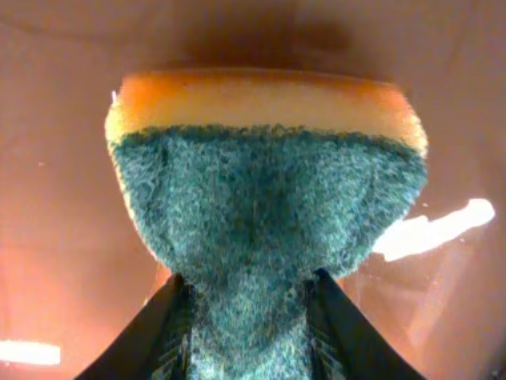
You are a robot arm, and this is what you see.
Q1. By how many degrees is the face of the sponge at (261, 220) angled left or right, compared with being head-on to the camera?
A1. Right by 2°.

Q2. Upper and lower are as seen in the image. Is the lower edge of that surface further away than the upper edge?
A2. Yep.

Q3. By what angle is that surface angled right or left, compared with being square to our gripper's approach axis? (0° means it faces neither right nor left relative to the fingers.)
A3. Right by 1°.

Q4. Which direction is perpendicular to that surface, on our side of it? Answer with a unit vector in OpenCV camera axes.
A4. [0.01, 0.52, -0.85]

